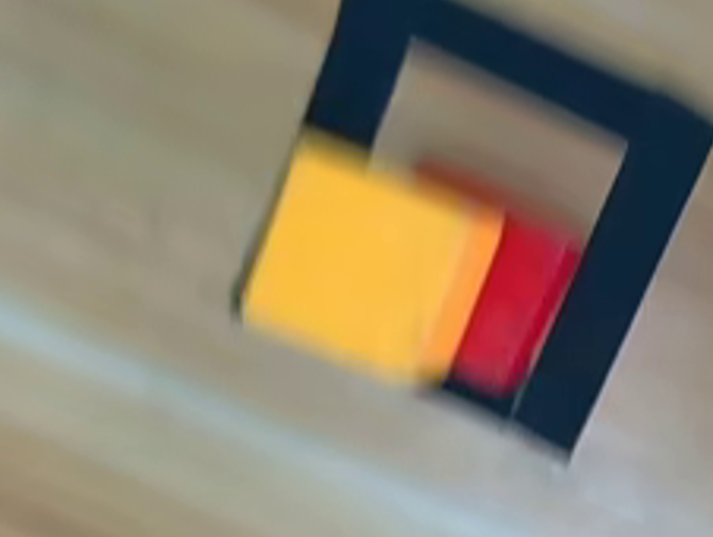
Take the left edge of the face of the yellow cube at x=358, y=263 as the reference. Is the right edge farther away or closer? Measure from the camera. closer
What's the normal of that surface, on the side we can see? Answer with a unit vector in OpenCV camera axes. (-0.30, 0.02, -0.95)
